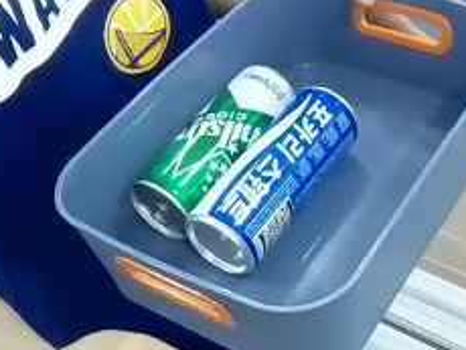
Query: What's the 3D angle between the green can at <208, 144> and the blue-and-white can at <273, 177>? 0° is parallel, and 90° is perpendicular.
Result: 2°
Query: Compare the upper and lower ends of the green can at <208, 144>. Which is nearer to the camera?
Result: the lower end
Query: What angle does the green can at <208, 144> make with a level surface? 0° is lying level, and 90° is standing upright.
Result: 3°
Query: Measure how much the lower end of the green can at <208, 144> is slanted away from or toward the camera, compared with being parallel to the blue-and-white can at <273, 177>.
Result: 0°
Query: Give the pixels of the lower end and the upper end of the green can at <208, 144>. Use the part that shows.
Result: <140, 216> and <279, 74>
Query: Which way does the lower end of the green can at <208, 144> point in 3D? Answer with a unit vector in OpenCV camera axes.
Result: (-0.59, 0.65, -0.47)
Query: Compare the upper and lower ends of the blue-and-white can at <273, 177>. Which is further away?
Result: the upper end
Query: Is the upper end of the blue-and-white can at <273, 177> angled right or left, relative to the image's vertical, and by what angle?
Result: right by 39°
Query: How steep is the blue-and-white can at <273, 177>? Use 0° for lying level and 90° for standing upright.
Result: 2°
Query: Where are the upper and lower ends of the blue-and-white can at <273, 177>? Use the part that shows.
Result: <341, 97> and <207, 260>
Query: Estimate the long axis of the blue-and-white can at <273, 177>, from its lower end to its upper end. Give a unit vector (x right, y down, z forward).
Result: (0.57, -0.67, 0.48)
